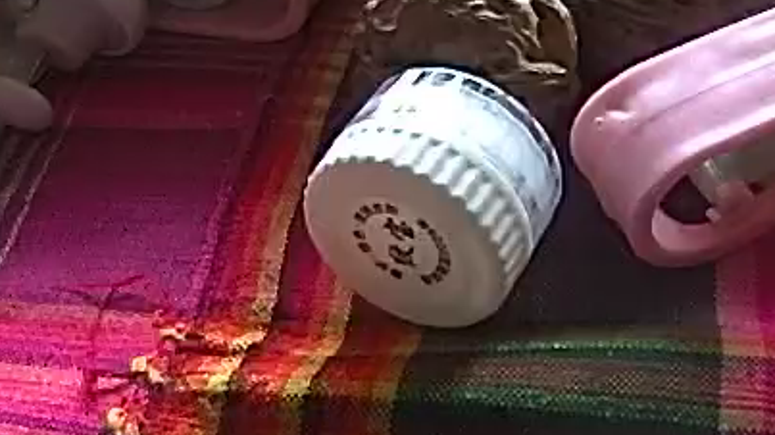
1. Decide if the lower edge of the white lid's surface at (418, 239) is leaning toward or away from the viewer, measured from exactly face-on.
away
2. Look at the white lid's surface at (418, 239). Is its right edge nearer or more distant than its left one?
nearer
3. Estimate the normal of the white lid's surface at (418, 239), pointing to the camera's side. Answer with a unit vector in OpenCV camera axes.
x=-0.45, y=0.61, z=-0.66
